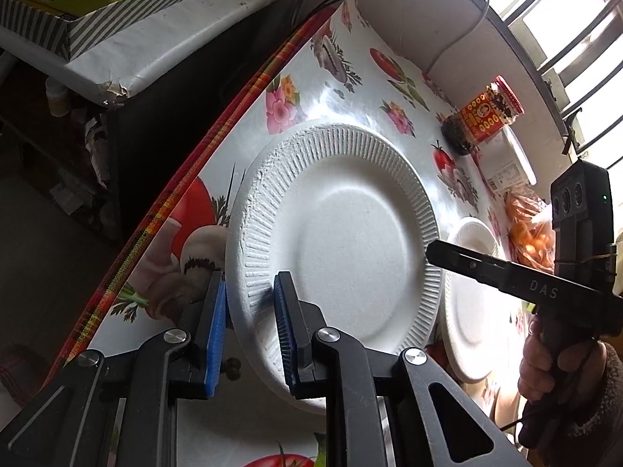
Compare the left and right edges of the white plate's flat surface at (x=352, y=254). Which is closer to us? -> The left edge.
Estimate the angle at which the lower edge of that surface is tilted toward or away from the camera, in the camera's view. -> Toward the camera by 6°.
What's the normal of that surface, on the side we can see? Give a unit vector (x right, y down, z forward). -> (0.57, -0.13, -0.81)
